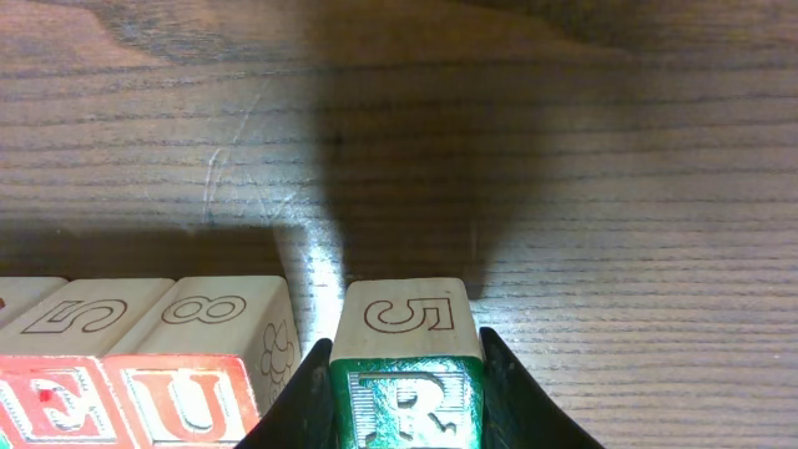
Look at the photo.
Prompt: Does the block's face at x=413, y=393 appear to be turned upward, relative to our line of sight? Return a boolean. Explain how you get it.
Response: Normal (right, down, forward): [-0.01, 0.26, -0.97]
Result: false

